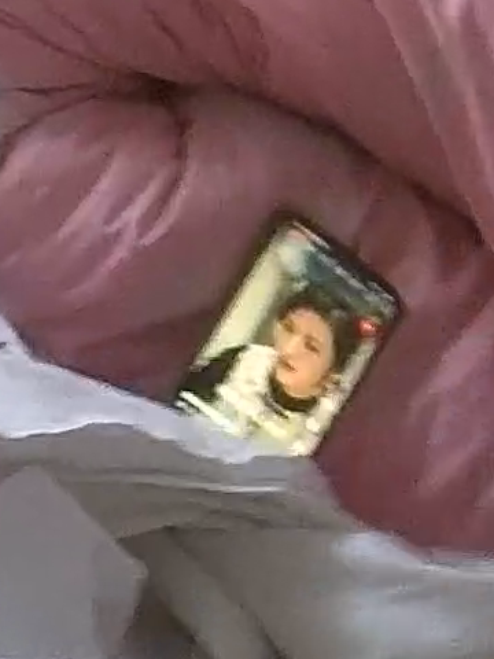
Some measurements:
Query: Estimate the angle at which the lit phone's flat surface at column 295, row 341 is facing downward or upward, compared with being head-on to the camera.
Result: upward by 6 degrees
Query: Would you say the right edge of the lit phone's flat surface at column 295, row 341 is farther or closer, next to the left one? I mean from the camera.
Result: farther
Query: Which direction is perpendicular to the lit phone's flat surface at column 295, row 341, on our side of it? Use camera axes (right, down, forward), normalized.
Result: x=0.21, y=-0.11, z=-0.97
